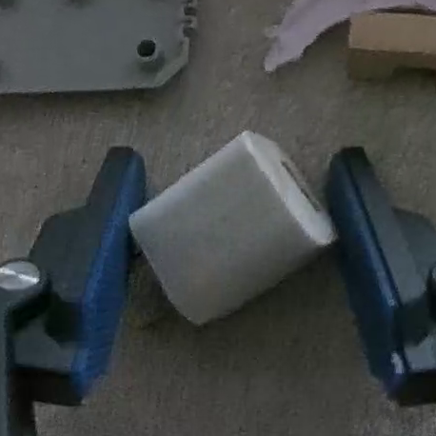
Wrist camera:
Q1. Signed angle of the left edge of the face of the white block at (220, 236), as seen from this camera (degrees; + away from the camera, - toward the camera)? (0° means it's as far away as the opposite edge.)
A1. 18

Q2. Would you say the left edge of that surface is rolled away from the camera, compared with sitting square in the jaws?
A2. yes

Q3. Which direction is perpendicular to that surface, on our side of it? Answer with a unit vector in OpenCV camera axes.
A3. [-0.30, 0.14, -0.94]

